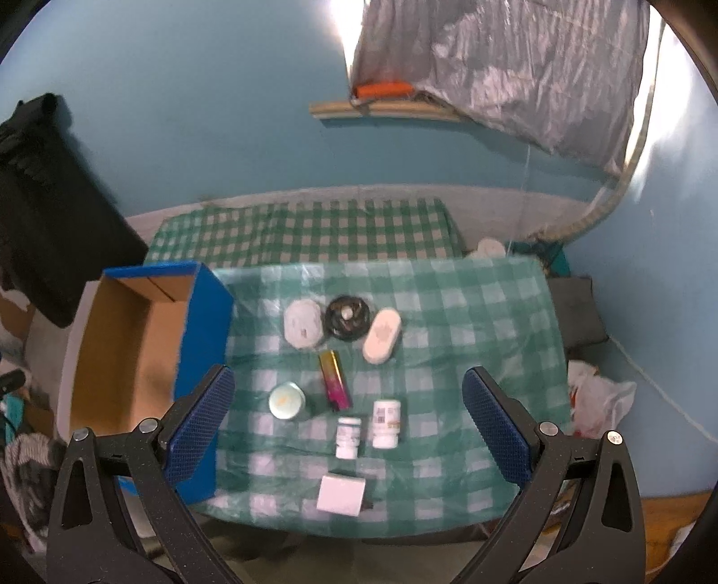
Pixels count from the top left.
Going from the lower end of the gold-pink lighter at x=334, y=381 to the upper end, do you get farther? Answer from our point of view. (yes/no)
Yes.
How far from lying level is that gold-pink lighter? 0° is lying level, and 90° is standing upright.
0 degrees.
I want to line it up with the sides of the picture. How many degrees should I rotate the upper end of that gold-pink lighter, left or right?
Turn it 14 degrees right.
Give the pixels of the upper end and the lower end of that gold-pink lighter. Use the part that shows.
x=326, y=350 and x=341, y=411
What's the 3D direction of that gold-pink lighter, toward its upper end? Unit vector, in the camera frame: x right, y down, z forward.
[-0.26, -0.85, 0.45]
